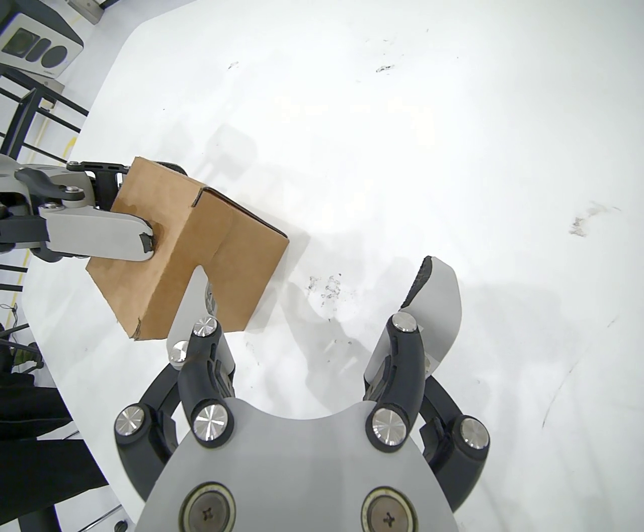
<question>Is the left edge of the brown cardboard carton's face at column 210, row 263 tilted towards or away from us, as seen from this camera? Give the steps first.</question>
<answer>Normal (right, down, forward): x=0.79, y=0.40, z=-0.46
Result: Towards us</answer>
